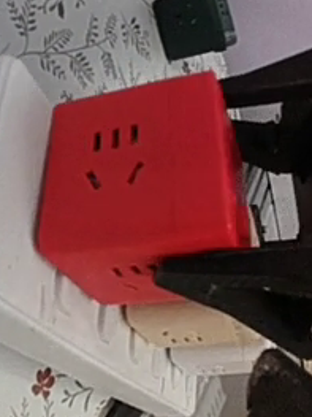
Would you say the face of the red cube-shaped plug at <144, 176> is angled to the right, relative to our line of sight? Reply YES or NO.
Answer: NO
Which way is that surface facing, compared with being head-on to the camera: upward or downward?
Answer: Up.
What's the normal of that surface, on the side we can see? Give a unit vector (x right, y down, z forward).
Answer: [-0.22, -0.39, -0.90]
